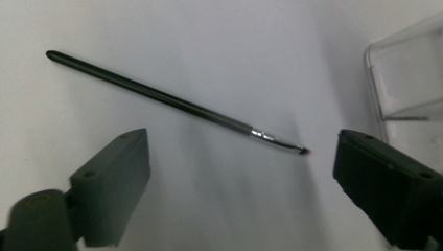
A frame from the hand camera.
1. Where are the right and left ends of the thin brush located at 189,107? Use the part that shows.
308,153 and 46,52
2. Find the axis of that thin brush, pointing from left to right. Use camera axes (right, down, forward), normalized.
[0.93, 0.36, 0.08]
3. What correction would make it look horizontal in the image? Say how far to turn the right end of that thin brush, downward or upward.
Turn it upward by 21 degrees.
